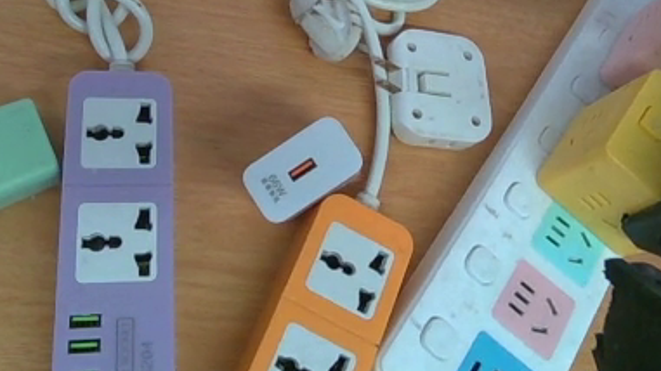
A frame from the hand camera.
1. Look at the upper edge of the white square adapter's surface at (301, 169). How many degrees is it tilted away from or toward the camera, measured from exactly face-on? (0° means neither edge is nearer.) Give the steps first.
Normal (right, down, forward): [0.05, -0.02, -1.00]
Result: away from the camera by 2°
